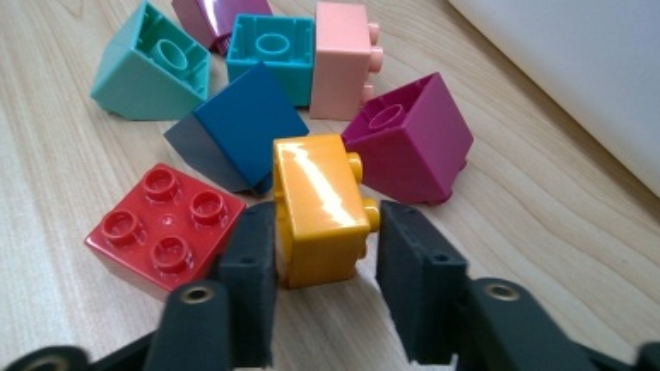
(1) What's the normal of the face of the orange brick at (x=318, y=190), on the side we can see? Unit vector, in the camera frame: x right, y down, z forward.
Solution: (0.13, -0.53, -0.84)
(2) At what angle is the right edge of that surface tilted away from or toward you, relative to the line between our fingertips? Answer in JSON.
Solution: {"direction": "away", "degrees": 3}
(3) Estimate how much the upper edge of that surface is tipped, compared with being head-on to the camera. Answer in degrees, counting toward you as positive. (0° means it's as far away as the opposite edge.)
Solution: -31
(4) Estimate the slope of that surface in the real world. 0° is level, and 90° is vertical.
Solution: 4 degrees
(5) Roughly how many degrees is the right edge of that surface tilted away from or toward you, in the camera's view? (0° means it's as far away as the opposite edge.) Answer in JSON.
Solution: {"direction": "away", "degrees": 7}
